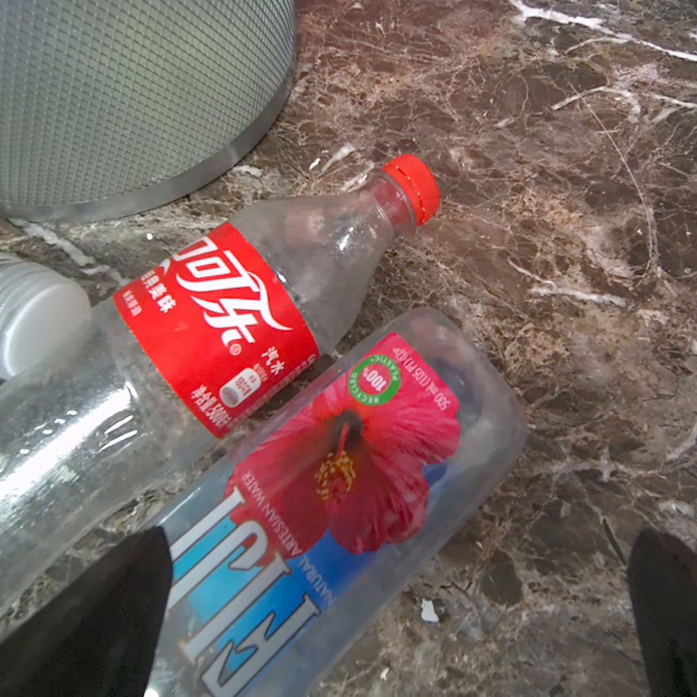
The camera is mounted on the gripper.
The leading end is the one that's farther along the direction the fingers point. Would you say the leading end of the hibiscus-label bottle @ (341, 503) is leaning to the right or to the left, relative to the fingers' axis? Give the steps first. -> Ends: right (489, 362); left (145, 689)
Axis, left to right (right, down, forward): [0.78, -0.59, 0.20]
Fingers: [0.07, -0.55, 0.83]
Result: To the right
